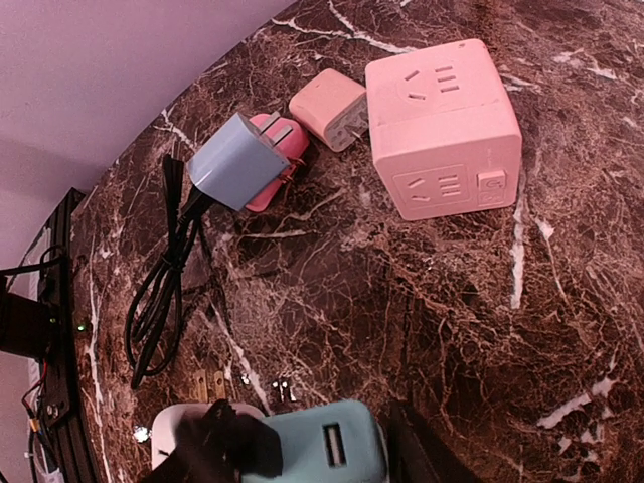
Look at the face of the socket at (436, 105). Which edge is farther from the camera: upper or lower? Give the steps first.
Normal (right, down, forward): x=-0.41, y=-0.36, z=-0.84
Result: the upper edge
